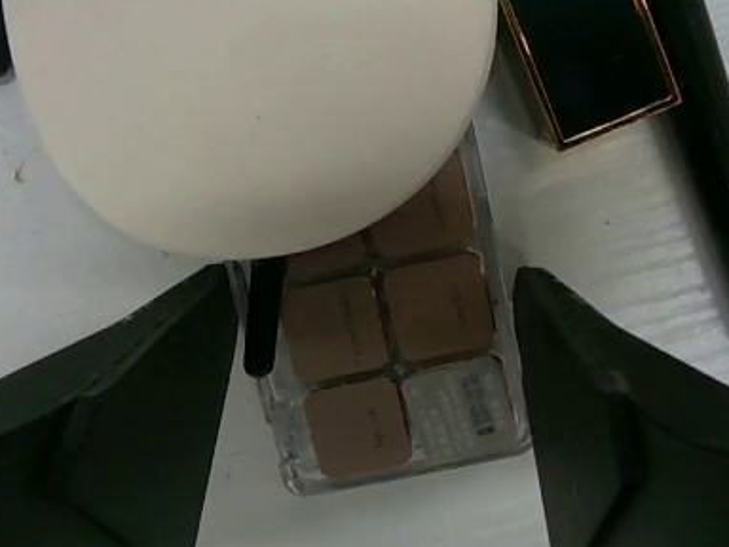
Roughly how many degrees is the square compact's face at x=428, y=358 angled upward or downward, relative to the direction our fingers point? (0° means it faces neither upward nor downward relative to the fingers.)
Up by 45 deg.

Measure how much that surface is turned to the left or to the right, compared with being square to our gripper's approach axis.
Right by 3 deg.

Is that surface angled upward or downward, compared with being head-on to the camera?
Down.

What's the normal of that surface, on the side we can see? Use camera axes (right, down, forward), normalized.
x=-0.03, y=0.20, z=-0.98

